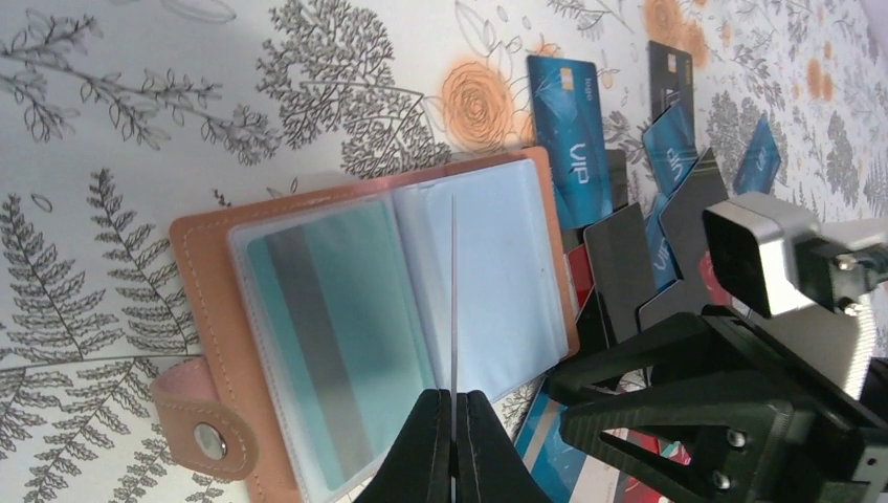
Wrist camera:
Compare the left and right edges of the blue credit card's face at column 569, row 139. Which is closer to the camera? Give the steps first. Normal (right, down, forward): x=0.58, y=0.01, z=-0.82
Result: Left
